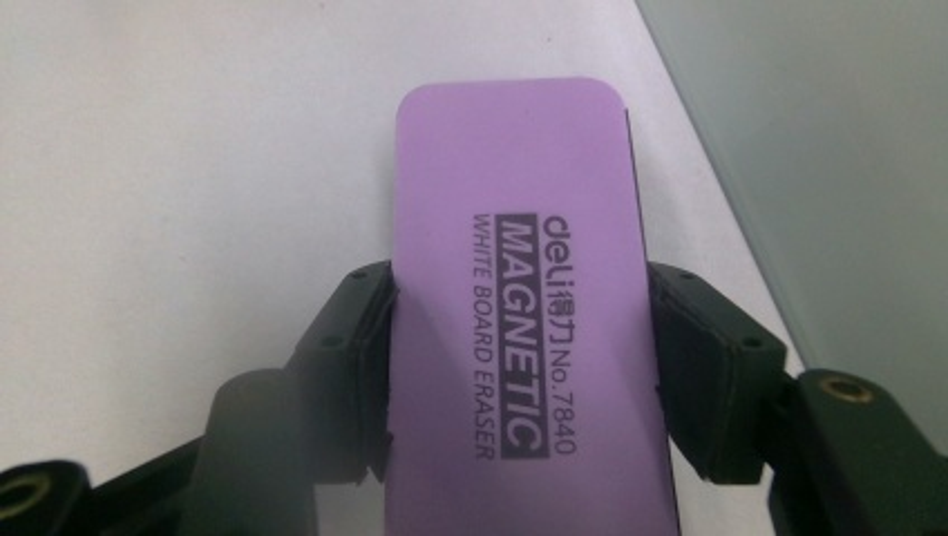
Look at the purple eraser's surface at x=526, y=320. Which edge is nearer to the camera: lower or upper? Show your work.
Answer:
Normal (right, down, forward): x=-0.06, y=-0.27, z=-0.96
Result: Lower
